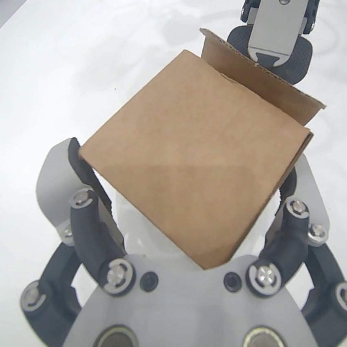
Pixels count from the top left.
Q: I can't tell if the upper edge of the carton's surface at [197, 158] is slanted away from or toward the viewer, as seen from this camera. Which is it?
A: away from the viewer
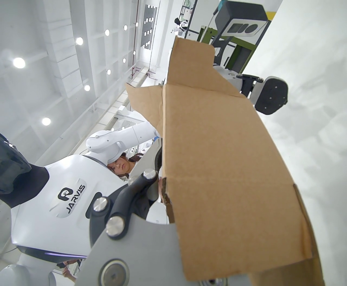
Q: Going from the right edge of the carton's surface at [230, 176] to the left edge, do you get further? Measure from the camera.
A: no
